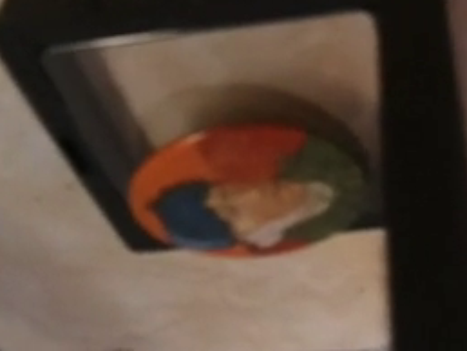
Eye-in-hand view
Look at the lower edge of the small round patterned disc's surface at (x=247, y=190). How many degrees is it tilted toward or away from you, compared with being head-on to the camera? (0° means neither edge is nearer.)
51 deg away from me.
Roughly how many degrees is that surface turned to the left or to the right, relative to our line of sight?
1 deg to the right.
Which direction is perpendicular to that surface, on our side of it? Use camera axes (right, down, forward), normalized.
x=-0.01, y=0.77, z=-0.64
